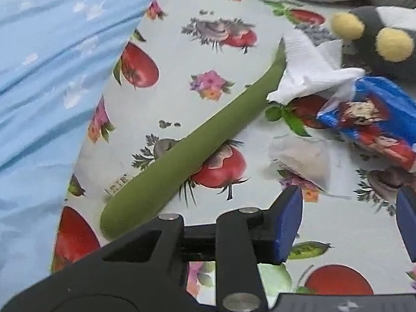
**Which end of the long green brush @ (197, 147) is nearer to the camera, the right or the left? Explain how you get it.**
Ends: left (104, 235); right (297, 63)
Axis, right to left (right, down, forward): [-0.62, 0.56, -0.55]
Result: the left end

